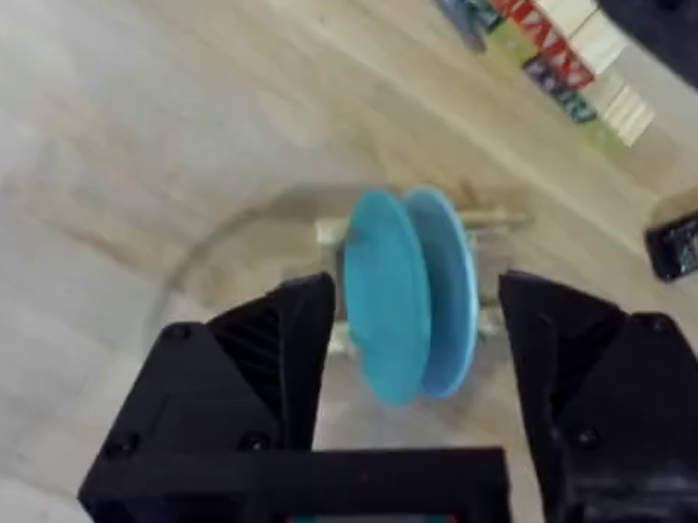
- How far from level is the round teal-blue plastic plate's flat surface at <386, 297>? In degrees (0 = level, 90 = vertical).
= 79 deg
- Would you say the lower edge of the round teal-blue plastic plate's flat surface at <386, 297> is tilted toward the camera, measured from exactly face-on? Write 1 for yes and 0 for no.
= 0
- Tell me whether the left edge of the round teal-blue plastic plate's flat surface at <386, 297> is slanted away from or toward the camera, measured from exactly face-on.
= away from the camera
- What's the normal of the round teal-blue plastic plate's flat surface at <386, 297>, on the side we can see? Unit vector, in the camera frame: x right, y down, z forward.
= x=-0.94, y=0.08, z=-0.33
